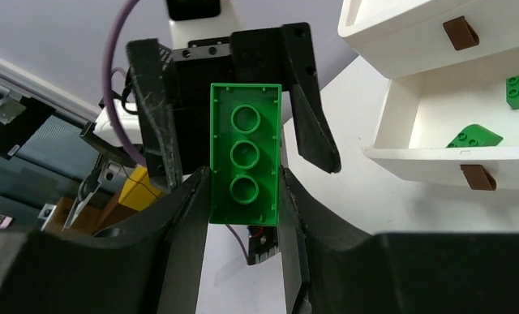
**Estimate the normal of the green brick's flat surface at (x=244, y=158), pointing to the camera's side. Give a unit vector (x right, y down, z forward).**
(-0.06, 0.06, -1.00)

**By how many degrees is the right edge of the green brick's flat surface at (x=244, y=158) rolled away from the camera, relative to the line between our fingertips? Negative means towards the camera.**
-4

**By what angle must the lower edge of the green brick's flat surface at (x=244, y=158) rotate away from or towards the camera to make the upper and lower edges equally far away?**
Turn it 4 degrees towards the camera

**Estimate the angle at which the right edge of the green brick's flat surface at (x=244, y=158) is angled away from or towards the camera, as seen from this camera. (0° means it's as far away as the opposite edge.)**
6 degrees towards the camera

